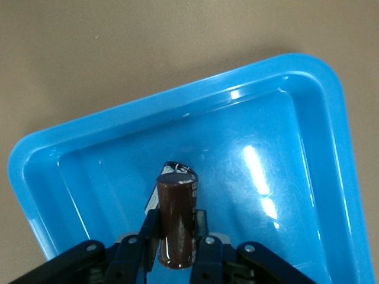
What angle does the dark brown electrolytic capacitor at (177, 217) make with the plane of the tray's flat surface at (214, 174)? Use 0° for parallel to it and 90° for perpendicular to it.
6 degrees
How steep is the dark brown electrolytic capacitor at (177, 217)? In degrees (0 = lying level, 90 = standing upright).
5 degrees
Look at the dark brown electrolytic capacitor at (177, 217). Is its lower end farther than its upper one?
yes
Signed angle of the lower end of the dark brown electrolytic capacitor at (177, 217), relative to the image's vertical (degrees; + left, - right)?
1
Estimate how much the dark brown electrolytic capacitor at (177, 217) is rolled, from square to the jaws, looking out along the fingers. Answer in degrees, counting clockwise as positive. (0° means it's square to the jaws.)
2
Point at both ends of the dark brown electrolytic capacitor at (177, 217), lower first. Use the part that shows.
(176, 269) and (177, 171)
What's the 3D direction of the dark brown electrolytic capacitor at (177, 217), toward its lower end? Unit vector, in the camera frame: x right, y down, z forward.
x=-0.02, y=1.00, z=0.09
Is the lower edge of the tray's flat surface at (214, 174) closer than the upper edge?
no
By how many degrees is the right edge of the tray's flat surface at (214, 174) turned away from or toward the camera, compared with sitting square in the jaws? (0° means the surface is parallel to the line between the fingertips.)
toward the camera by 3 degrees
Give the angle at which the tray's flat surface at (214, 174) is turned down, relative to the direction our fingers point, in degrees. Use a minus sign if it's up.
7
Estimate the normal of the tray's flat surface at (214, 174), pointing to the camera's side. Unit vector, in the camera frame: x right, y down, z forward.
x=-0.05, y=0.20, z=-0.98
